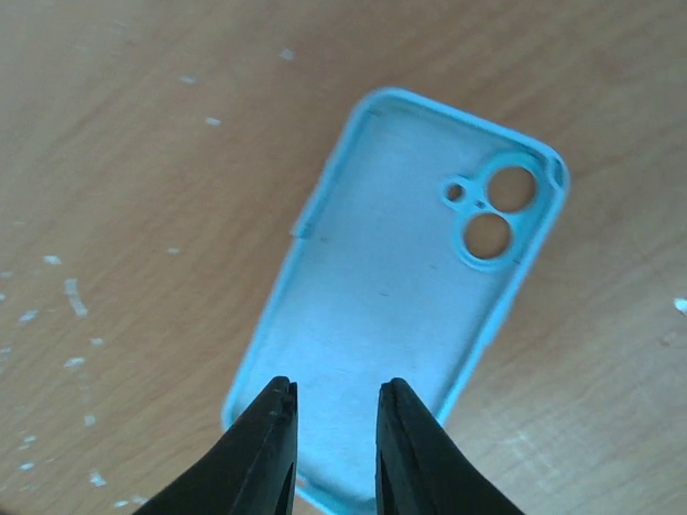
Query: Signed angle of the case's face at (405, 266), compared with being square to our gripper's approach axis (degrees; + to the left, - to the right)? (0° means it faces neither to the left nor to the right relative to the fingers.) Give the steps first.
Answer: Normal (right, down, forward): (-0.29, 0.05, -0.96)
Fingers: (0.00, -0.48, 0.88)
Result: 19
